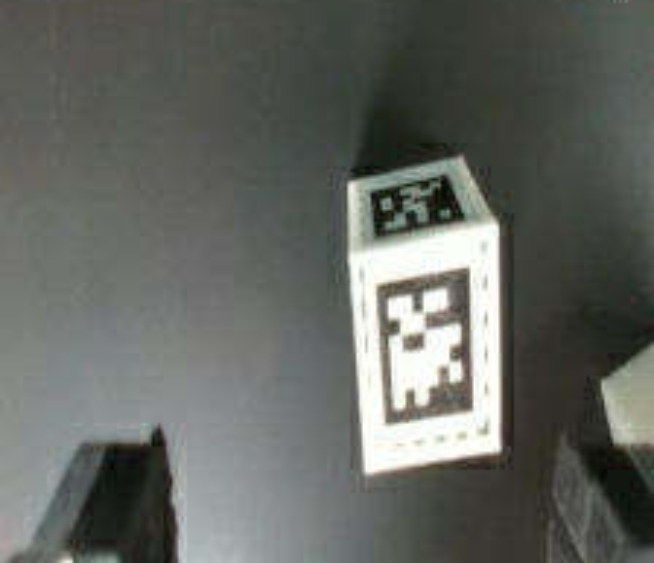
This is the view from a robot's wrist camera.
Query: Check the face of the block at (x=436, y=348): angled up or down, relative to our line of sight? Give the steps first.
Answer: Normal (right, down, forward): x=-0.04, y=0.39, z=-0.92
Result: Down.
